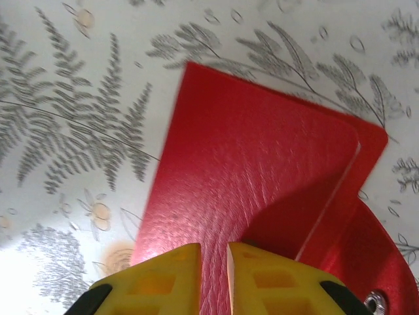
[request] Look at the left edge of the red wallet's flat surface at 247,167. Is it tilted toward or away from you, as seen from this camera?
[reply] away from me
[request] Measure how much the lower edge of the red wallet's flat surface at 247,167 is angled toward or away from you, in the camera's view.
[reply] 14° away from me
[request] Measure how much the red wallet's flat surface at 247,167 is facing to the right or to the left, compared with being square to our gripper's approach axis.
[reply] 18° to the left
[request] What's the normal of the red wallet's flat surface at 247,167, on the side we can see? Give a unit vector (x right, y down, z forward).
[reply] x=-0.30, y=0.20, z=-0.93
